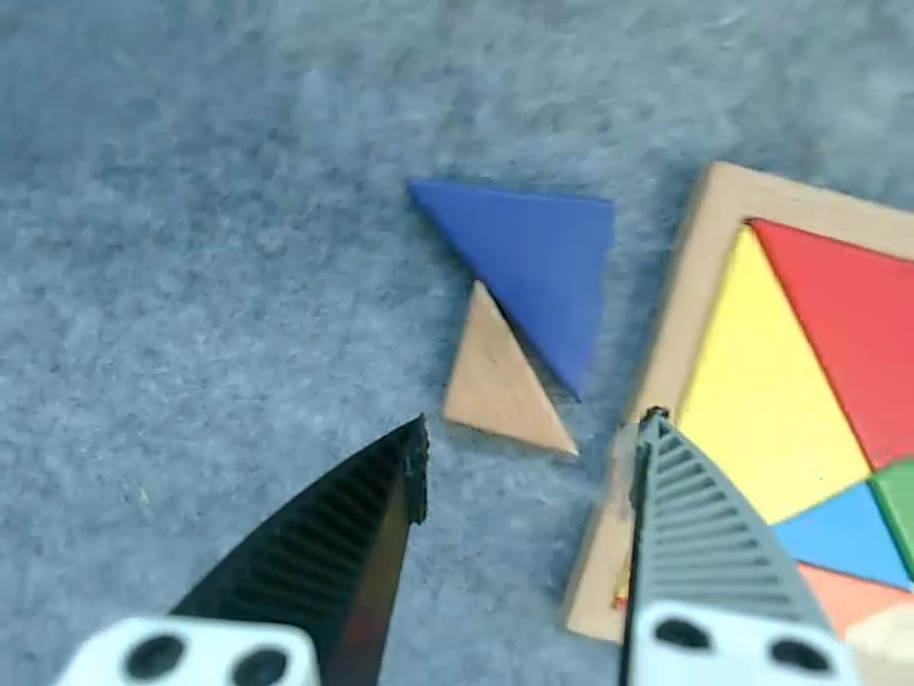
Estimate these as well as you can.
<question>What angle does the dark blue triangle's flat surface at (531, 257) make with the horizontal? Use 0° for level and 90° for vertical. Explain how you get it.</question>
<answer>Normal (right, down, forward): [0.04, 0.19, -0.98]
Up: [0.01, 0.22, -0.98]
Result: 3°</answer>
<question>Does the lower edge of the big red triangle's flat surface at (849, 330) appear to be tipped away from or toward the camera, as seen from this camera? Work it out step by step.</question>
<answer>Normal (right, down, forward): [0.03, 0.19, -0.98]
Result: Away from the camera</answer>
